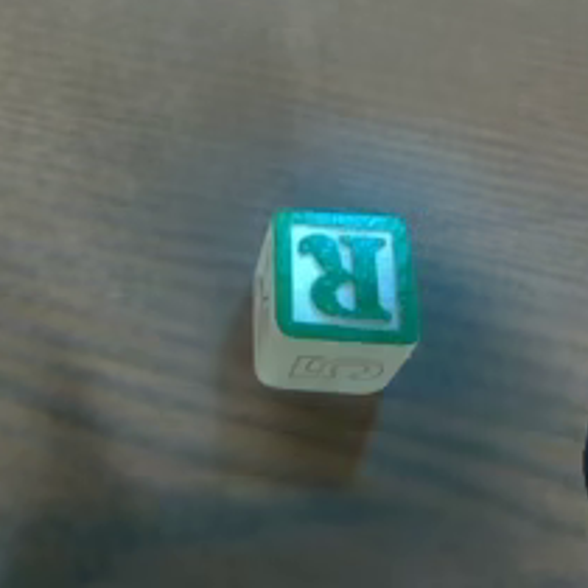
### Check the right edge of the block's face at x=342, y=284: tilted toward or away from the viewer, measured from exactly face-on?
away

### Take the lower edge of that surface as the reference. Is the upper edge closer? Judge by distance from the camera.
no

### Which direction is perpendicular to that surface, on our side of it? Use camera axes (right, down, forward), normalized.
x=0.12, y=-0.37, z=-0.92

